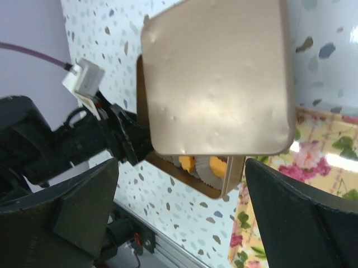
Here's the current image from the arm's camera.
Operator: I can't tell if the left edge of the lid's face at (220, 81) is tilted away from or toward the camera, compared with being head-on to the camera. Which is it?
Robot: Away
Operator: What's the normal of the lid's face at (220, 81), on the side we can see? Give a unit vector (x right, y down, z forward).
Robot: [-0.62, 0.14, -0.77]
